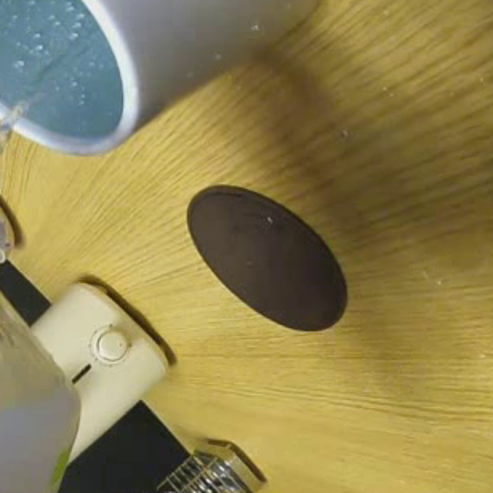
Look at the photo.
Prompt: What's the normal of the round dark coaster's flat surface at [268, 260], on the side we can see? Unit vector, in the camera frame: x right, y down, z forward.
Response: [-0.58, 0.63, -0.52]

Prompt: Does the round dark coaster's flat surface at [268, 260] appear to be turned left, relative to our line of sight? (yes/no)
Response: Yes.

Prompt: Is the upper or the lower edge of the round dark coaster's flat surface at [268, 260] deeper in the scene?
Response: The lower edge.

